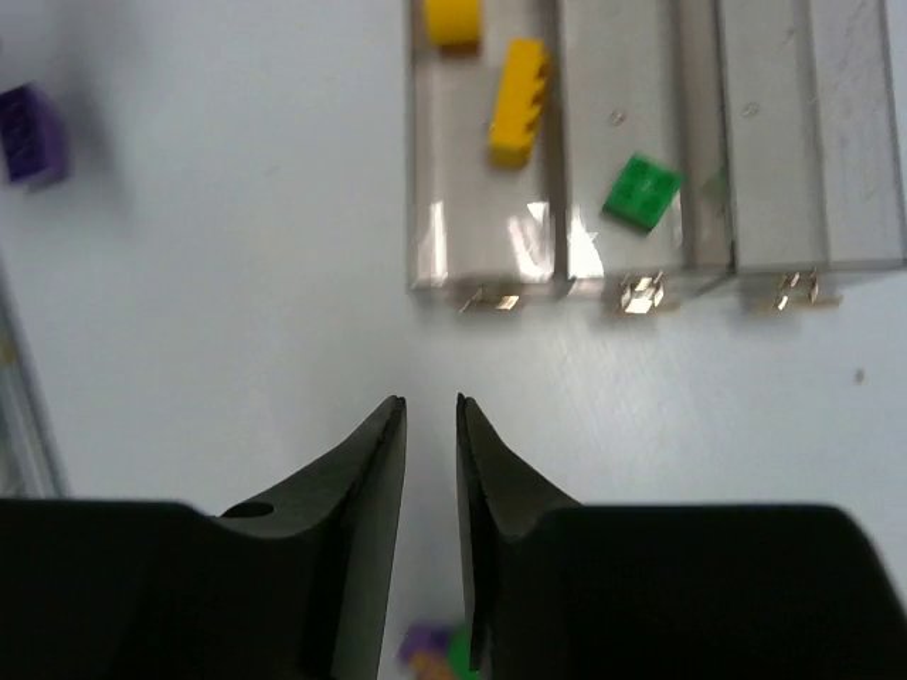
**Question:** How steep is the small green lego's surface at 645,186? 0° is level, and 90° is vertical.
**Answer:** 4°

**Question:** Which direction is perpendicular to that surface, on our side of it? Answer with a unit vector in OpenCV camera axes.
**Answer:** [-0.17, -0.05, -0.98]

